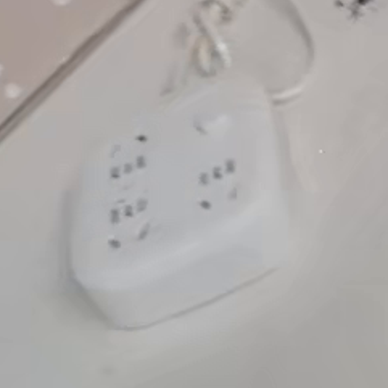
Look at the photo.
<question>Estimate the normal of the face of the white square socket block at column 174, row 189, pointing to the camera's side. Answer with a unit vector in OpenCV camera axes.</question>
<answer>x=-0.42, y=-0.62, z=-0.67</answer>
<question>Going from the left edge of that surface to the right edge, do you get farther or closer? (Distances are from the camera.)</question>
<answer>closer</answer>
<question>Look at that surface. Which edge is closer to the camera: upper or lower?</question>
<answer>lower</answer>
